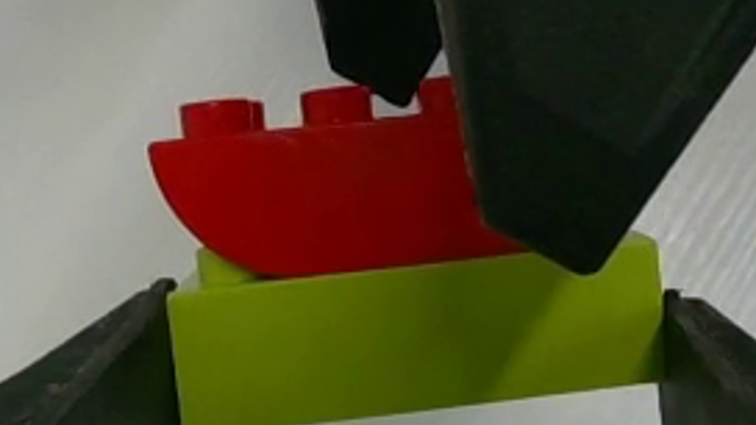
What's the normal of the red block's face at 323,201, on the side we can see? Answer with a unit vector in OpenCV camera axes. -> x=-0.03, y=0.13, z=-0.99
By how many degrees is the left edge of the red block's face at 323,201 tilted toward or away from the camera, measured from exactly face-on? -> 4 degrees away.
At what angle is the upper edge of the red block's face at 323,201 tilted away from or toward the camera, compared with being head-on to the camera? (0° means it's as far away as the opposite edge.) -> 7 degrees toward.
